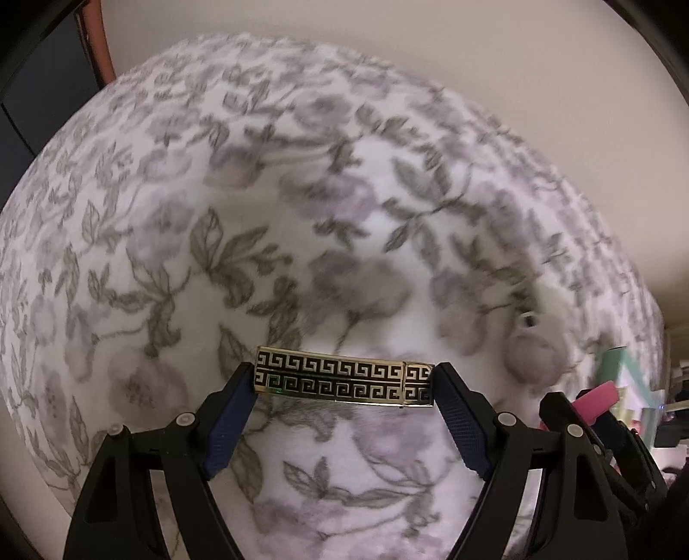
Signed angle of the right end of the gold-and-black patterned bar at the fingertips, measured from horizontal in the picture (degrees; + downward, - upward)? 5
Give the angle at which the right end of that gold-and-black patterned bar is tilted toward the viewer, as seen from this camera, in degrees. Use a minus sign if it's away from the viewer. -6
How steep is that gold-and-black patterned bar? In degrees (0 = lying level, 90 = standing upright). 2 deg
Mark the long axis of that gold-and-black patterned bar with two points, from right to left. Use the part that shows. [434, 384] and [255, 368]
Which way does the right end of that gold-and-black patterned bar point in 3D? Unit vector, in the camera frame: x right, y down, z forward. [0.99, 0.12, 0.06]
